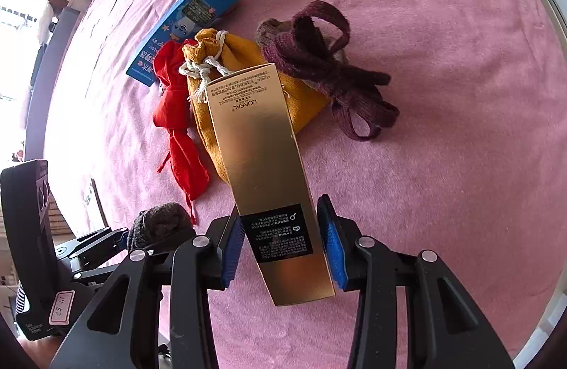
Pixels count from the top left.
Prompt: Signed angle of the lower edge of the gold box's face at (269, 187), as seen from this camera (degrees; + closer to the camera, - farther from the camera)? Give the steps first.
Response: Normal (right, down, forward): [-0.04, 0.22, -0.98]
Result: -13

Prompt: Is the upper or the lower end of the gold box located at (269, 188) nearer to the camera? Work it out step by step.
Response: Ends: upper (244, 69); lower (299, 306)
Axis, lower to upper (right, down, forward): [-0.21, -0.96, -0.20]
Result: upper

